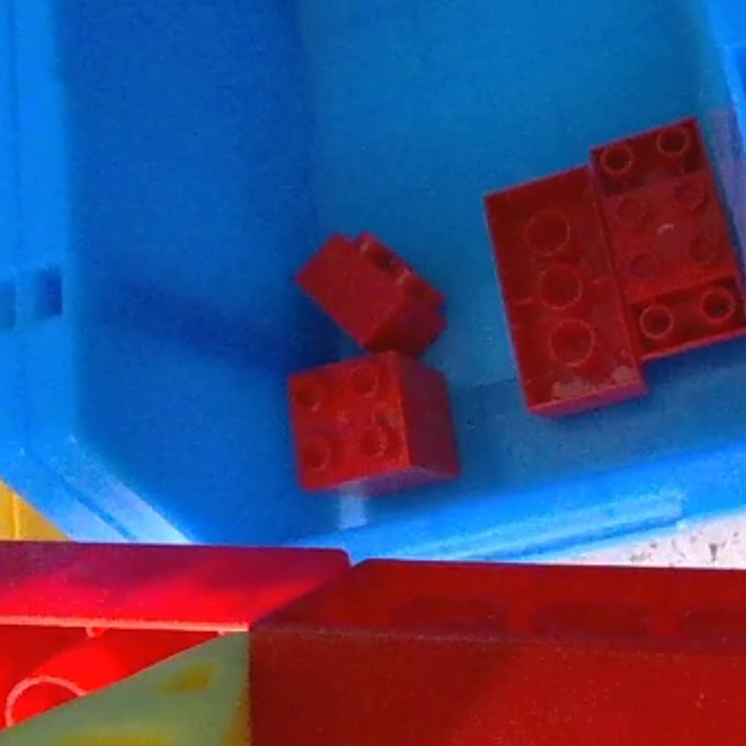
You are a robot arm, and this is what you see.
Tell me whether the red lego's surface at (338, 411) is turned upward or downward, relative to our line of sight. up
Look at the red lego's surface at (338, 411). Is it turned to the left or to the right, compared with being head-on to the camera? left
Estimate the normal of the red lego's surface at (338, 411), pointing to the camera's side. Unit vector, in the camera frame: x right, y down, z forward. (-0.39, -0.18, -0.90)
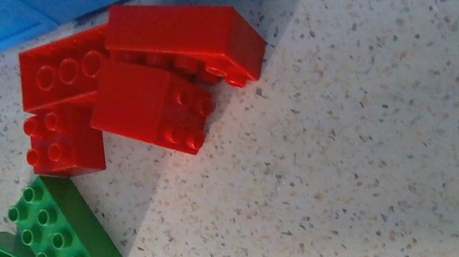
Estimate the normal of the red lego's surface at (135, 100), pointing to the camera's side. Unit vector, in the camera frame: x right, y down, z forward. (-0.47, -0.21, -0.86)
